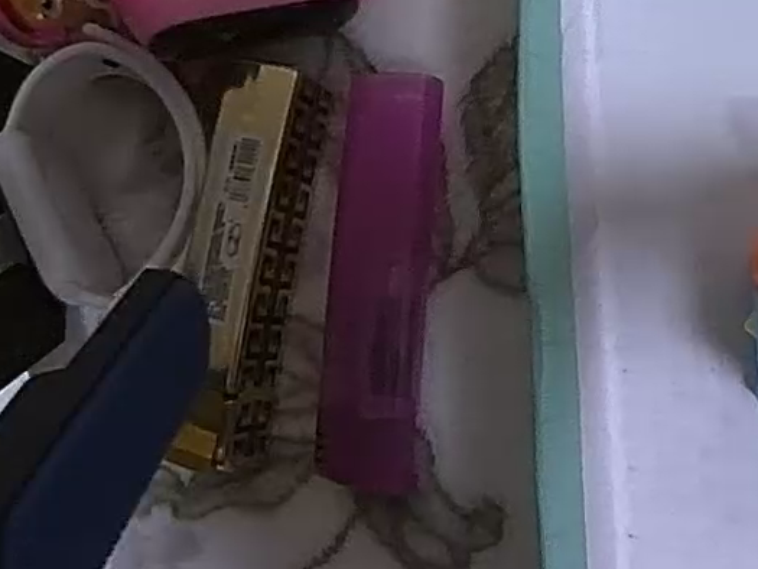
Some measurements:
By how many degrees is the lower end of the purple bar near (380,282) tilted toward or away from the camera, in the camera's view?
4 degrees toward

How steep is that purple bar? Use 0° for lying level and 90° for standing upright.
1 degree

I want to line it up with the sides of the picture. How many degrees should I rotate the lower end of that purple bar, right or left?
turn it 6 degrees right

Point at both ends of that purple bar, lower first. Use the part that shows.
(361,492) and (406,72)

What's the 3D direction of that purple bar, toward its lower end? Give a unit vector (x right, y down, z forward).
[-0.12, 0.99, -0.06]

